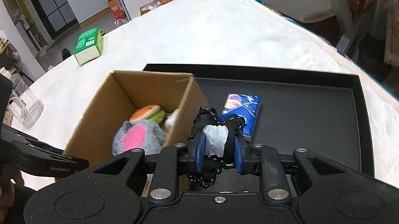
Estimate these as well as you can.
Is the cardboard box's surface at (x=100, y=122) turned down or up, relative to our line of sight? Down.
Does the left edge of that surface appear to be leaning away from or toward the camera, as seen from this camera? Toward the camera.
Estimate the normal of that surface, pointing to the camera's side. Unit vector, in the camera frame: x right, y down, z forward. x=0.92, y=0.10, z=-0.38
